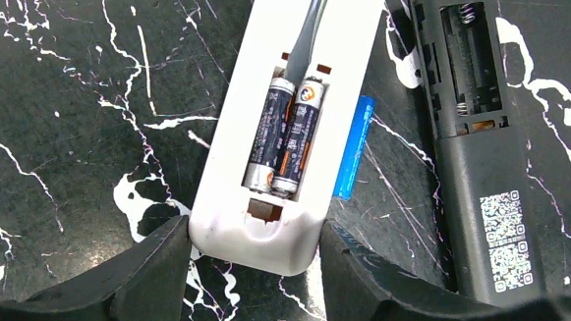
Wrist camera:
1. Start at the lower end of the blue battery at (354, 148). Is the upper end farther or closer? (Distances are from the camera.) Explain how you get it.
Ends: upper (367, 96); lower (340, 199)
Axis, lower to upper (right, down, forward): (0.26, -0.96, 0.10)
Result: Farther
